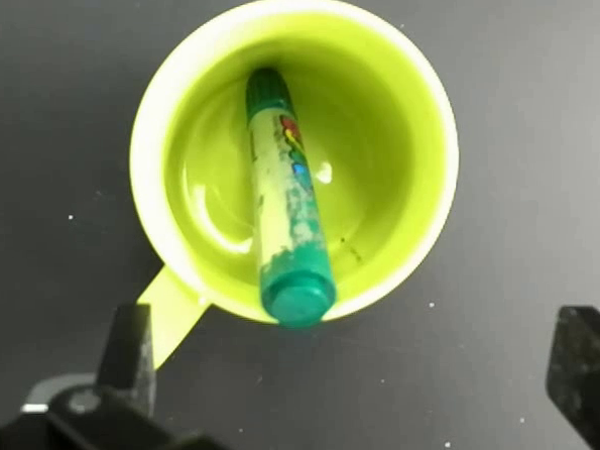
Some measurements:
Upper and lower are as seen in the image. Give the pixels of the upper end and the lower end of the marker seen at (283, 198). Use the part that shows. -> (262, 67) and (304, 327)
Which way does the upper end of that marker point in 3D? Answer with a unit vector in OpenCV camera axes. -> [-0.11, -0.61, 0.78]
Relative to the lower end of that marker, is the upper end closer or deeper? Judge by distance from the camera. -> deeper
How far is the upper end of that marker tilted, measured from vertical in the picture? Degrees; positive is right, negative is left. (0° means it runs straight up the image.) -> -9
